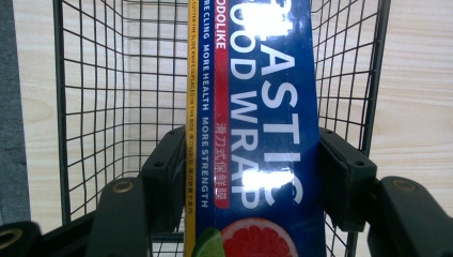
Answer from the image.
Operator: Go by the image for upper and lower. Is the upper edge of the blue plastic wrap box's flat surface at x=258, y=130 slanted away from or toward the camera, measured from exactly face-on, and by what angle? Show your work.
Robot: Normal (right, down, forward): (0.12, -0.14, -0.98)
Result: 8 deg away
